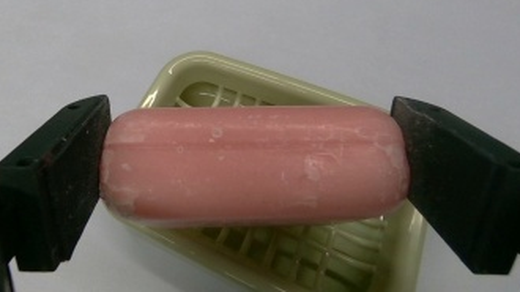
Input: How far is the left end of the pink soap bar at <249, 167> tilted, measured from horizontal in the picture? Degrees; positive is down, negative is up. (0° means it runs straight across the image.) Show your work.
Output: Ends: left <101, 168>; right <408, 165>
Result: 1
